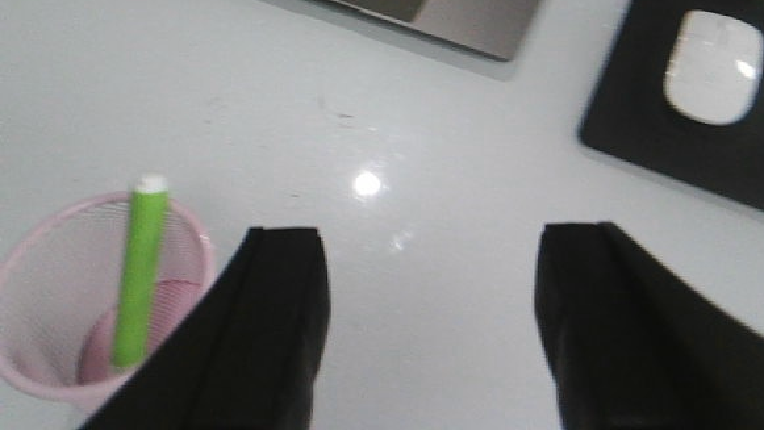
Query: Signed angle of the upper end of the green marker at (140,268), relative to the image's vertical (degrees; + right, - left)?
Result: 7
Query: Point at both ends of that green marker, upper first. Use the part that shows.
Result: (151,175) and (128,368)
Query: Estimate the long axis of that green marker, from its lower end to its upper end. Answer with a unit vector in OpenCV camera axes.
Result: x=0.03, y=-1.00, z=0.05
